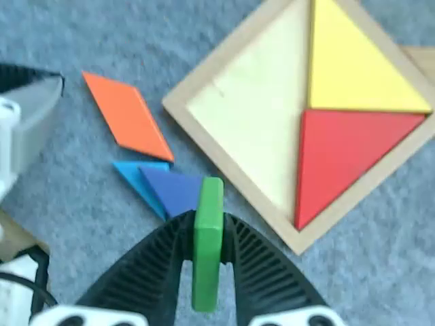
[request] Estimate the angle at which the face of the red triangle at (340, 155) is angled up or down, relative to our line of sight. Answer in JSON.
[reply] {"direction": "none", "degrees": 0}
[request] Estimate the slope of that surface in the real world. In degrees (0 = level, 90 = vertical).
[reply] 1 deg
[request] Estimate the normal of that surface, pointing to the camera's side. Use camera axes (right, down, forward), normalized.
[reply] (-0.06, 0.02, -1.00)
